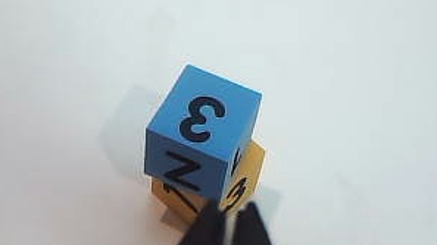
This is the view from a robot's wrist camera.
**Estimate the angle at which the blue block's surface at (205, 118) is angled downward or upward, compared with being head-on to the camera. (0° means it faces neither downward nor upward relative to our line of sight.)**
34° up

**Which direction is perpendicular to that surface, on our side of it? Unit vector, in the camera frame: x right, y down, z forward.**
x=0.08, y=-0.56, z=-0.83

